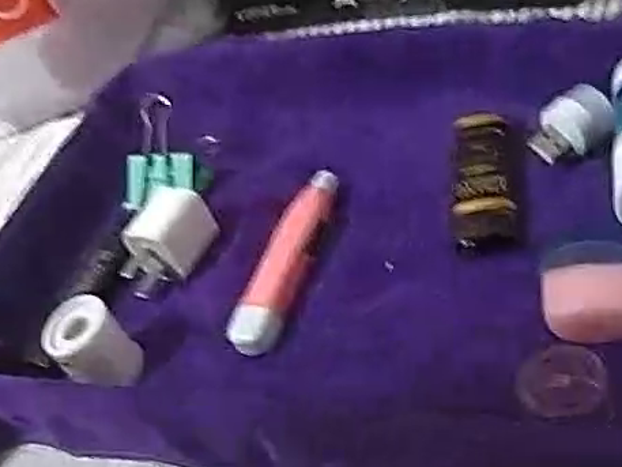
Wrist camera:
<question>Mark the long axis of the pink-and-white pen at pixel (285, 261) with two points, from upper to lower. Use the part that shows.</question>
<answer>(329, 170) and (243, 354)</answer>
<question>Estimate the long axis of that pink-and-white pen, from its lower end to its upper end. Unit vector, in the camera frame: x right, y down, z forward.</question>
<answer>(0.34, -0.73, 0.60)</answer>
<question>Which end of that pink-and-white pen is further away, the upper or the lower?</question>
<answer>the upper end</answer>
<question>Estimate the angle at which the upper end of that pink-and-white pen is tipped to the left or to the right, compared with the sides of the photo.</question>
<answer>25° to the right</answer>
